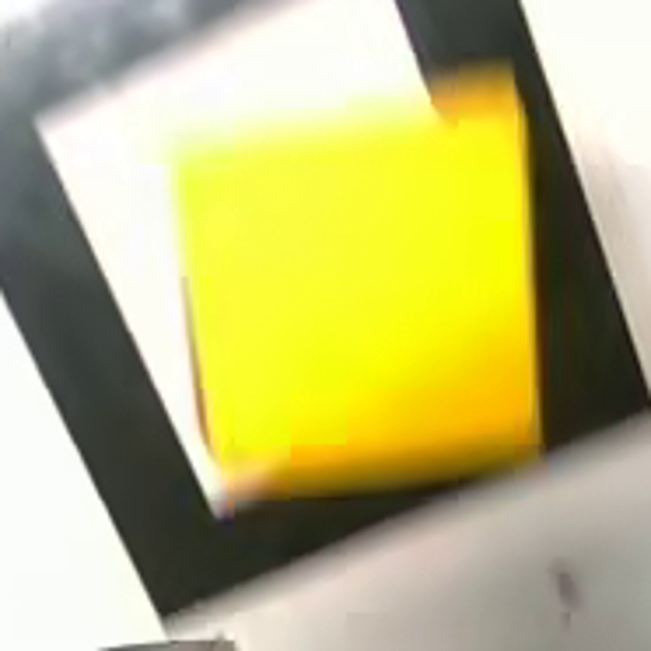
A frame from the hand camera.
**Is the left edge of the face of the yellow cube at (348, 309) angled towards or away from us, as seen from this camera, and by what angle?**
2 degrees towards

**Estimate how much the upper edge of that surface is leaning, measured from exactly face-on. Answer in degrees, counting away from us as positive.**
-3

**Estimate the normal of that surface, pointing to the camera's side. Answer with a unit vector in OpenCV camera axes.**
[0.03, 0.05, -1.00]

